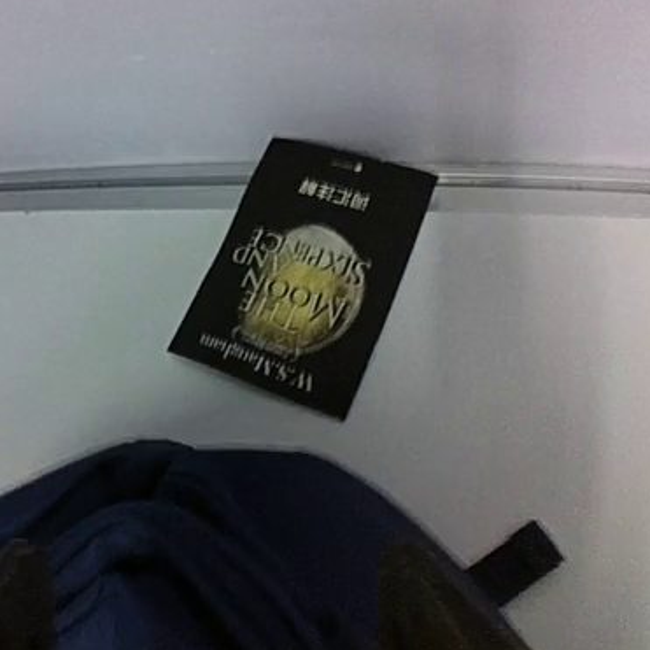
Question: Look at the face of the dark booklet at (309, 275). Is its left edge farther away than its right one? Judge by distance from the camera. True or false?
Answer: True

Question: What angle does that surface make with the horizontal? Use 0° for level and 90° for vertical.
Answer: 4 deg

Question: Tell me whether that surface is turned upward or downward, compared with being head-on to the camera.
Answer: Up

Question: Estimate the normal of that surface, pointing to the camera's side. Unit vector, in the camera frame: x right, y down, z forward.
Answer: x=-0.13, y=-0.35, z=-0.93

